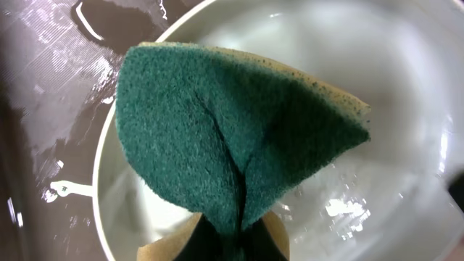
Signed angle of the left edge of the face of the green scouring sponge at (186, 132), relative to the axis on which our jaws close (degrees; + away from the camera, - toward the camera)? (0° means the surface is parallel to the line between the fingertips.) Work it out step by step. Normal (right, down, forward): [-0.17, 0.13, -0.98]
Line between the fingertips: [1.00, 0.01, 0.00]
Result: 10
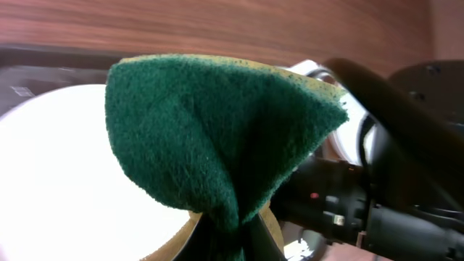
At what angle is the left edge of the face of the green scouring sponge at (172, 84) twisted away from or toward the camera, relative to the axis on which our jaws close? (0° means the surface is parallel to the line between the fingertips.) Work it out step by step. Normal (right, down, forward): [-0.07, 0.08, -0.99]
Line between the fingertips: [1.00, 0.01, 0.00]
Result: Away by 4 degrees.
